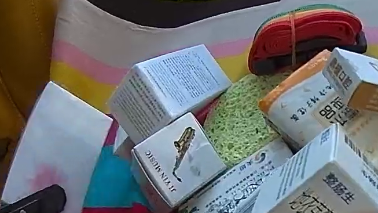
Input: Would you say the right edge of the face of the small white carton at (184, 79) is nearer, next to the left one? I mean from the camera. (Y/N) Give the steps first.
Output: Normal (right, down, forward): (0.60, -0.58, -0.55)
Result: N
